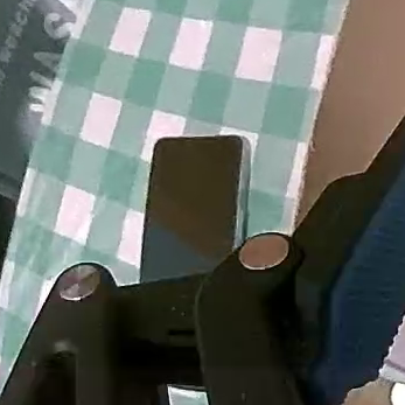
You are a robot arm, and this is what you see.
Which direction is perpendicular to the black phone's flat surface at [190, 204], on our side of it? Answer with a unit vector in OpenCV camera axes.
(-0.58, -0.29, -0.76)
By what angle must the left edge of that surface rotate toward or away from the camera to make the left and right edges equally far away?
turn it toward the camera by 38 deg
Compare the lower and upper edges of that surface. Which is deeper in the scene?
upper
